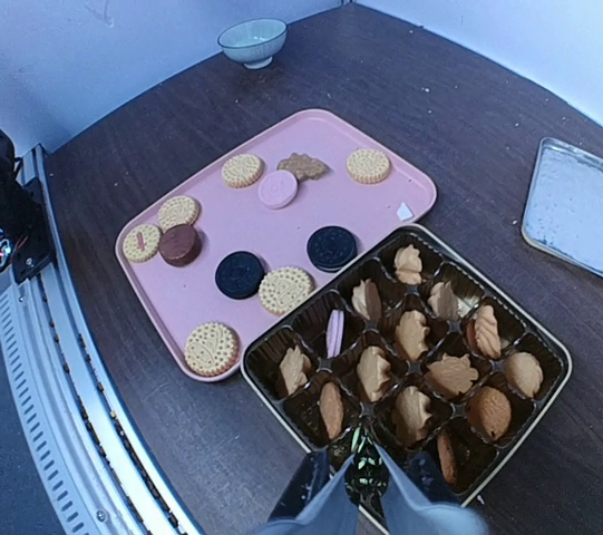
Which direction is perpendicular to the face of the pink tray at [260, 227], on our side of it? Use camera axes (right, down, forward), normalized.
[-0.14, -0.50, -0.85]
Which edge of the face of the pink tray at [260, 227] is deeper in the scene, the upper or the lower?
upper
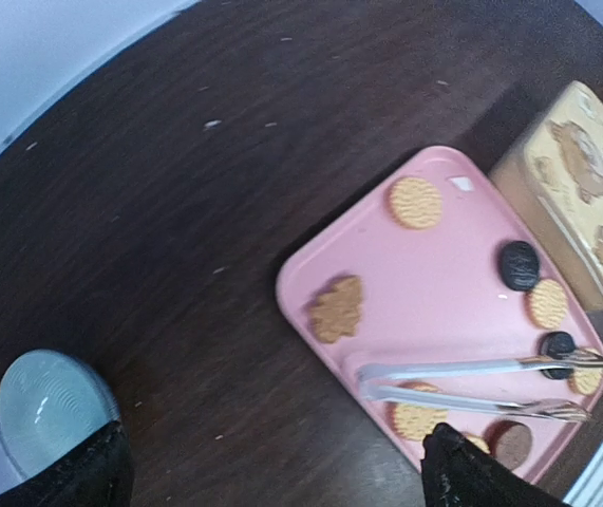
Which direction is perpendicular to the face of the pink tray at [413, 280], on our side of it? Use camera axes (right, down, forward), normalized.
[0.06, -0.25, -0.97]
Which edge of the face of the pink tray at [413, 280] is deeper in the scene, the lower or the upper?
upper
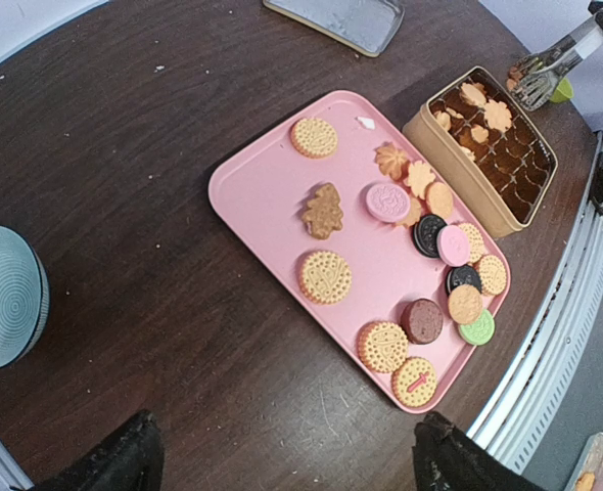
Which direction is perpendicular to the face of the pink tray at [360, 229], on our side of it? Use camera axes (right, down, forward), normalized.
[0.26, -0.27, -0.93]
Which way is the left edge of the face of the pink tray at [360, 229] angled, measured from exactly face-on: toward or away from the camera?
toward
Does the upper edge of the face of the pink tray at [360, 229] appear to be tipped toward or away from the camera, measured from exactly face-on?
away
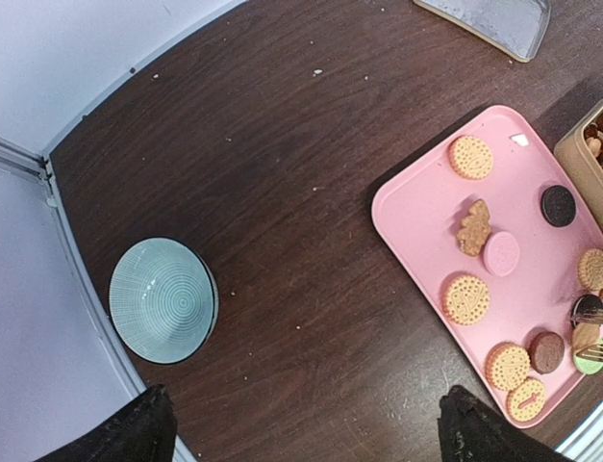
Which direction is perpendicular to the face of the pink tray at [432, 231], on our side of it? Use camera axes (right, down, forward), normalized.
[-0.11, -0.16, -0.98]
